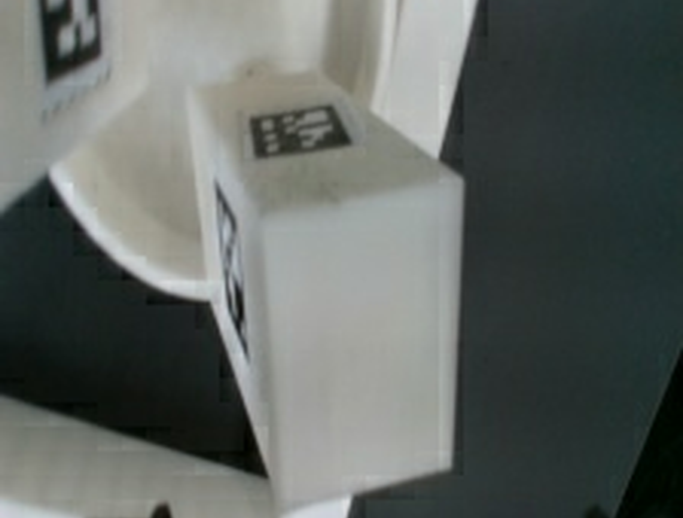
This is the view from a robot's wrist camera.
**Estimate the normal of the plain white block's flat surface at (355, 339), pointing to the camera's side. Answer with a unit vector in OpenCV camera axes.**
[0.19, 0.37, -0.91]

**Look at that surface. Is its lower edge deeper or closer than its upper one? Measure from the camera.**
deeper

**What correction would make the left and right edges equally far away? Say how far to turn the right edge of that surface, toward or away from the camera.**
turn it 14° toward the camera

